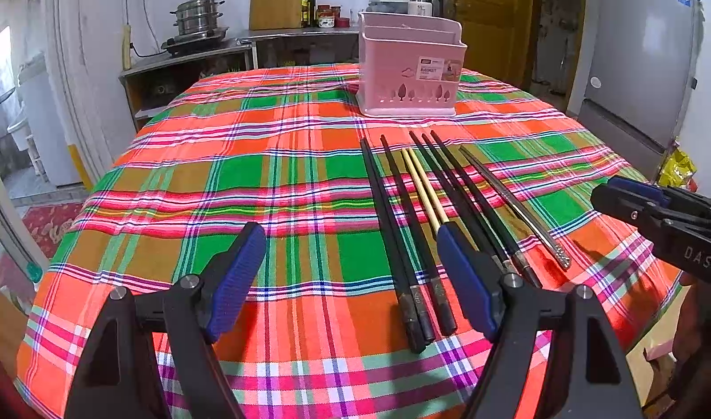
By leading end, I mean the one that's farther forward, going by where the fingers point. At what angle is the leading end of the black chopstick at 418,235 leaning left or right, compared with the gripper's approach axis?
Left by 5°
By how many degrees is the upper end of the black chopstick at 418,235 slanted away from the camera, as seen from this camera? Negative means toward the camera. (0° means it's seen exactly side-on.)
46
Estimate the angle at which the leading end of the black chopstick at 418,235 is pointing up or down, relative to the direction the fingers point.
Up by 16°
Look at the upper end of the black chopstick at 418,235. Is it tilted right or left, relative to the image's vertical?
Left
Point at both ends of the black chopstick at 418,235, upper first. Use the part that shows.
381,135 and 451,334
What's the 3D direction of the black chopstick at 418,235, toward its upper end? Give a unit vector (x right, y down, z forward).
(-0.09, -0.68, 0.73)
